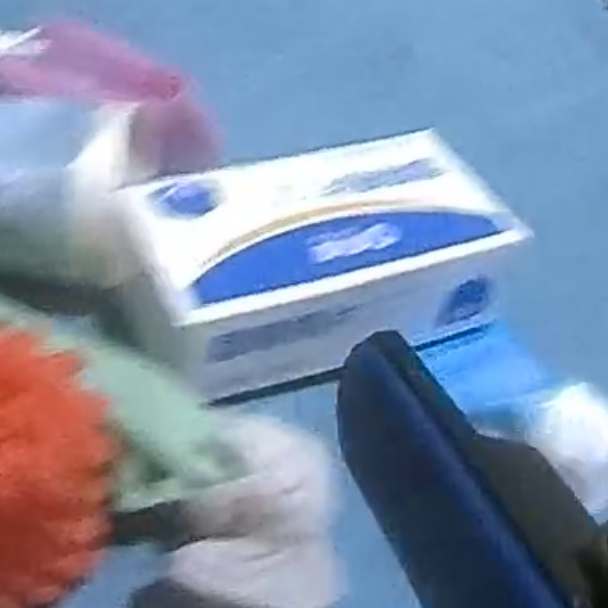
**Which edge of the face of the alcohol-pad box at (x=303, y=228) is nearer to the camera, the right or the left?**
The left edge.

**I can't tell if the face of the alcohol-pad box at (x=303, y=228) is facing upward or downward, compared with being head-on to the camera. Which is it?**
Upward.

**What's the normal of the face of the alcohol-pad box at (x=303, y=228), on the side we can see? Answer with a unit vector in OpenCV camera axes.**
[0.18, -0.70, -0.69]

